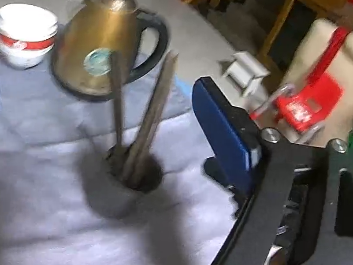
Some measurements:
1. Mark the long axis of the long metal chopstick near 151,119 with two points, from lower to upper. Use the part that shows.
125,185 and 172,52
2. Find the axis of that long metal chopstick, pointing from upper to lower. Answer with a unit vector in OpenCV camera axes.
[-0.31, 0.94, 0.15]
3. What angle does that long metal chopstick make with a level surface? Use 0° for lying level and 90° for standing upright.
56 degrees
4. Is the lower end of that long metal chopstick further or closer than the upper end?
Further
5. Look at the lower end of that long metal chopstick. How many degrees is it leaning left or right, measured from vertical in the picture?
Left by 19 degrees
